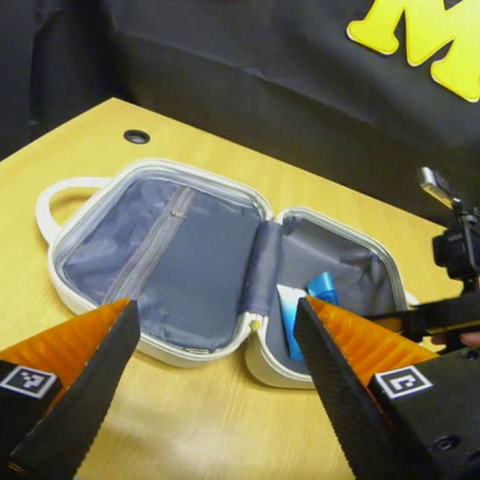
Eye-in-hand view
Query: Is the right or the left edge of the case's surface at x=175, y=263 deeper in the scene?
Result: Right
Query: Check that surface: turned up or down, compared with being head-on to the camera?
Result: Up
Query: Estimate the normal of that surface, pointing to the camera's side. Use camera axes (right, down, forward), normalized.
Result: [0.39, -0.63, -0.67]
